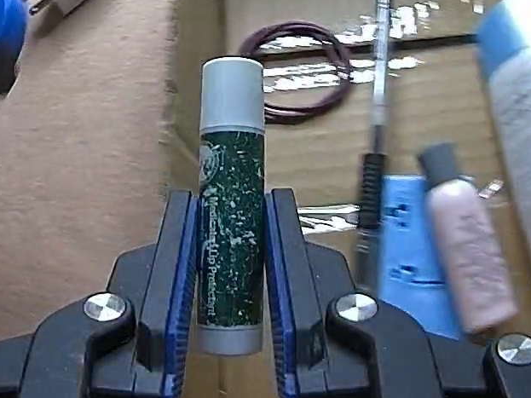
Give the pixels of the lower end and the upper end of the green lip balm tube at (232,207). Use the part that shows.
(230,356) and (233,57)
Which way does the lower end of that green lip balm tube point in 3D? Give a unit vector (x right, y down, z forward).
x=0.00, y=0.99, z=-0.14
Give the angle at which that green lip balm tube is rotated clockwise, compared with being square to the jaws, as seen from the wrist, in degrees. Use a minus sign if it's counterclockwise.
1
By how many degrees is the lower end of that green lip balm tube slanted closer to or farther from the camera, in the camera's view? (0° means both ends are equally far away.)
closer to the camera by 8 deg
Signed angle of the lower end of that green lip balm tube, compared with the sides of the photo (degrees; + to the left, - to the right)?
1
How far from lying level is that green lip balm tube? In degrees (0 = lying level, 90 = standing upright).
9 deg
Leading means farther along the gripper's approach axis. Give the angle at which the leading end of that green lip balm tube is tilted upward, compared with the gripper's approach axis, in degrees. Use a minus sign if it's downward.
53
